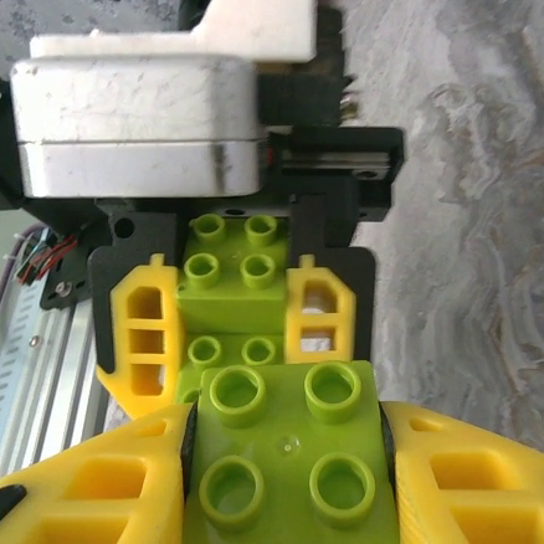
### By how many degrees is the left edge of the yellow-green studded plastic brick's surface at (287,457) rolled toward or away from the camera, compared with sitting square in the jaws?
Away from the camera by 3°.

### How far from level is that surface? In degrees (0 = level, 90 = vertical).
27°.

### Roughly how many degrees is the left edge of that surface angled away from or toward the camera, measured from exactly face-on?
Away from the camera by 4°.

